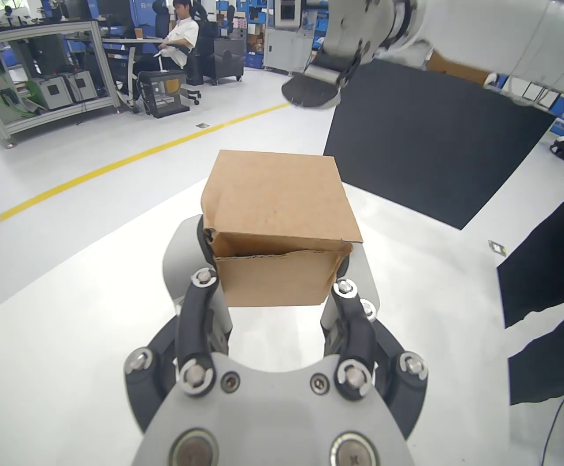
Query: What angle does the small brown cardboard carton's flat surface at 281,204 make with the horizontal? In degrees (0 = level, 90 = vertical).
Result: 4°
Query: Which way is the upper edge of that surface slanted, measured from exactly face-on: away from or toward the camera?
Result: away
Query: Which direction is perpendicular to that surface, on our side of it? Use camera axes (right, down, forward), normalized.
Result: (0.10, -0.65, -0.75)
